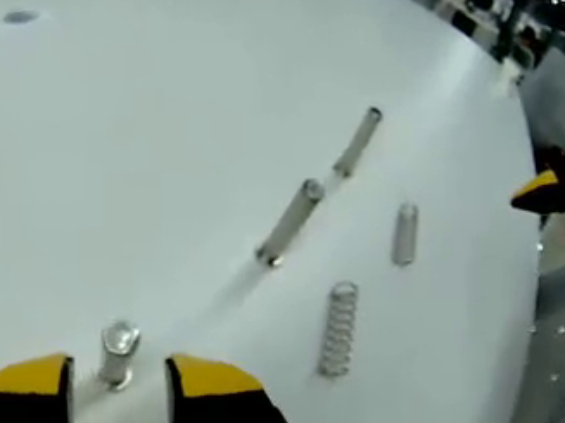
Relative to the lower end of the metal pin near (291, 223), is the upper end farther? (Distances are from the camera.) nope
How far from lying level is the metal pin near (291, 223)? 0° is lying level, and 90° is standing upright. 90°
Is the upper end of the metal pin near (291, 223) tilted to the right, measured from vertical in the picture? yep
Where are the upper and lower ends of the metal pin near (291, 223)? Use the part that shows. (318, 181) and (262, 263)
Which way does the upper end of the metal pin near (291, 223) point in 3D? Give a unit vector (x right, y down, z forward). (0.40, -0.61, -0.69)
